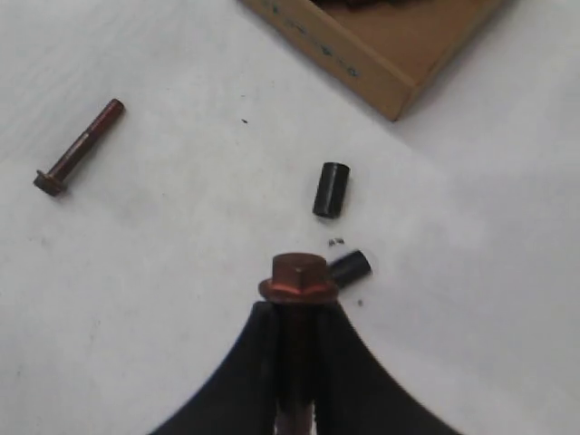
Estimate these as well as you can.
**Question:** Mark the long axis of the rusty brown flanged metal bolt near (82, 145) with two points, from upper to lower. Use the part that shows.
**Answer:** (120, 102) and (43, 190)

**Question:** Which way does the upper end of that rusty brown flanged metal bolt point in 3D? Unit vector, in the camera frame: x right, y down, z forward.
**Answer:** x=0.55, y=-0.81, z=0.21

